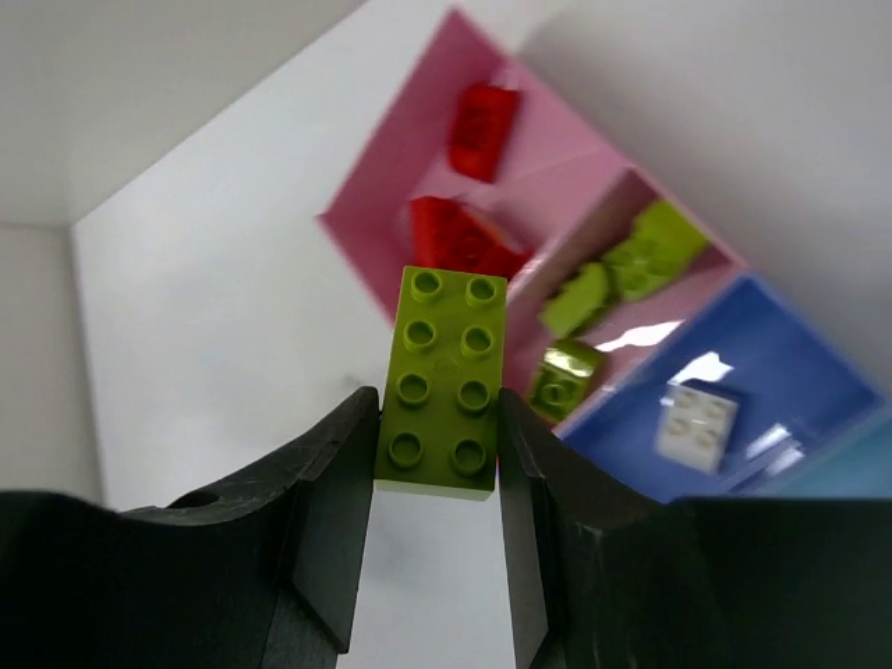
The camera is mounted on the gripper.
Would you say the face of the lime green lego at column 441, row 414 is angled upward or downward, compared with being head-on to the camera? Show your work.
Normal (right, down, forward): (0.00, -0.36, -0.93)
Result: up
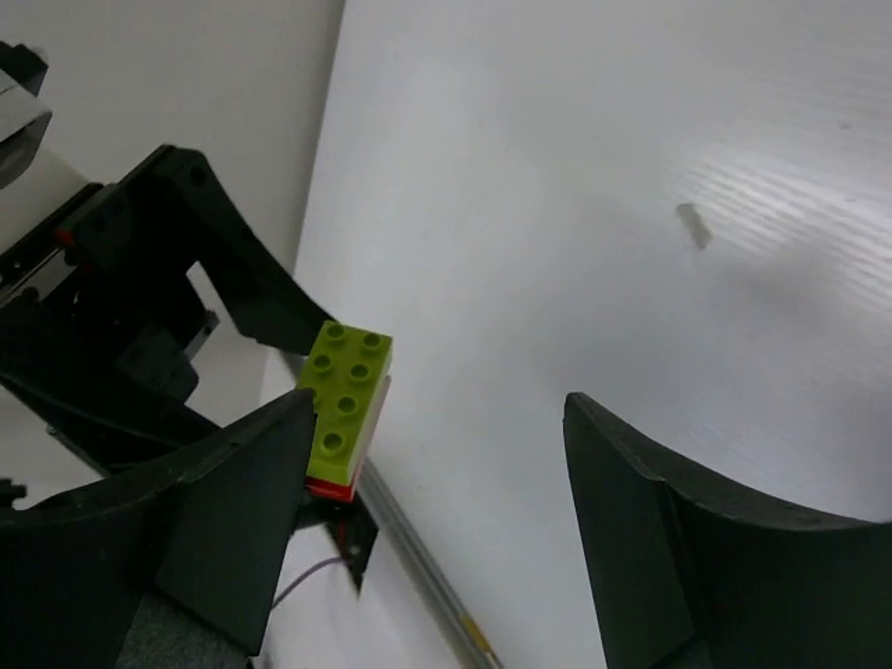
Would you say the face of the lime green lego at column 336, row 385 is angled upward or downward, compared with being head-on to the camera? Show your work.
Normal (right, down, forward): (0.08, -0.58, -0.81)
Result: up
